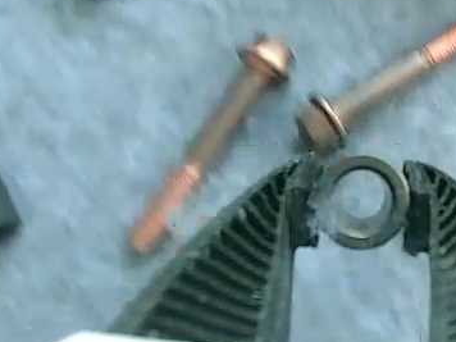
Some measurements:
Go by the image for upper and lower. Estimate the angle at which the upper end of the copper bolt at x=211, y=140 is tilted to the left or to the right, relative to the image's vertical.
35° to the right.
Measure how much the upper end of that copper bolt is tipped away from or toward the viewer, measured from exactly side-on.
5° away from the viewer.
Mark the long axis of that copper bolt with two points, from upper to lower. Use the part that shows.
x=279, y=42 and x=135, y=249
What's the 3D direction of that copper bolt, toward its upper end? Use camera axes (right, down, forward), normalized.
[0.54, -0.84, 0.05]
